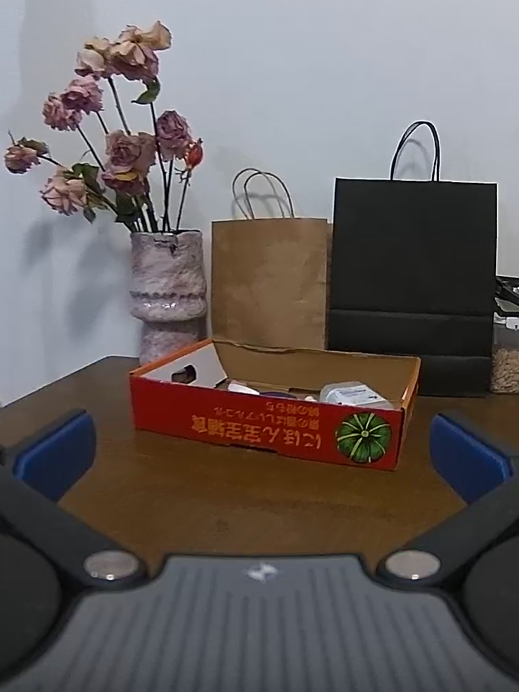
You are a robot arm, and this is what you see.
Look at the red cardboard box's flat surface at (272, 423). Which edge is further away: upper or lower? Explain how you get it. Normal (right, down, forward): [-0.36, 0.26, -0.90]
Result: the lower edge
